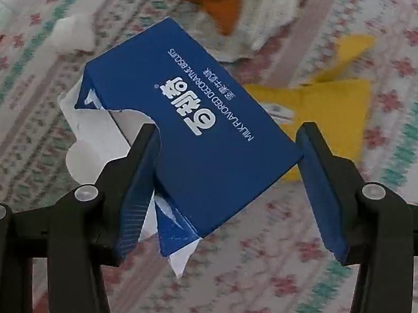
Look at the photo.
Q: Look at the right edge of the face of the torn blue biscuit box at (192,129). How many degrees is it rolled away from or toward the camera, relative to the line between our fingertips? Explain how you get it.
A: Normal (right, down, forward): (-0.04, -0.30, -0.95)
Line between the fingertips: (1.00, 0.01, -0.06)
Result: 1° away
